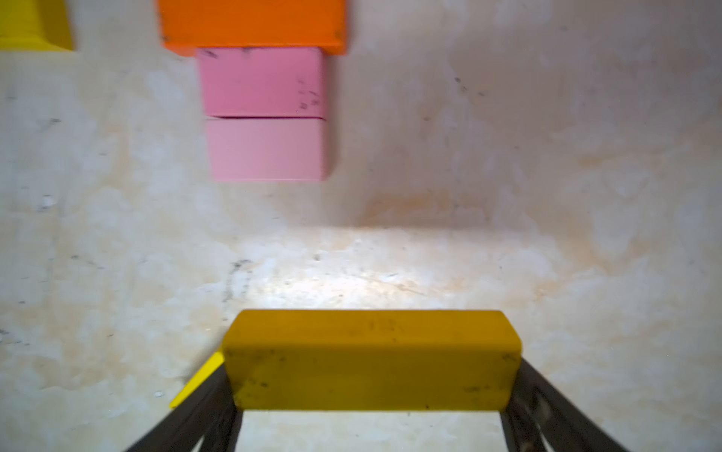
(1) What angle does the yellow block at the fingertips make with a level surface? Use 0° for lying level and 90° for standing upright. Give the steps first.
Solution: Ends: right 525,358; left 217,366
Axis, left to right (right, down, forward): (1.00, -0.03, -0.02)
Up: (-0.05, 0.25, -0.97)
Result: 2°.
